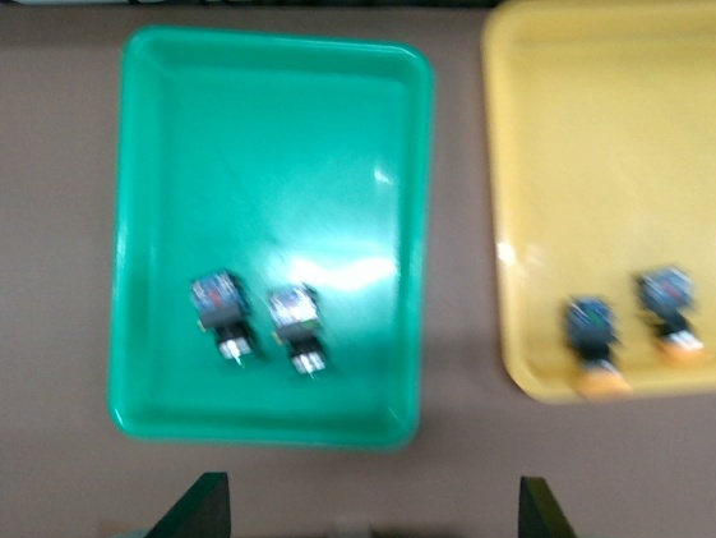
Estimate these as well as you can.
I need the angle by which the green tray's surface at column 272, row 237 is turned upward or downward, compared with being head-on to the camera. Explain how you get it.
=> Normal (right, down, forward): (-0.06, -0.07, -1.00)
Result: up by 8°
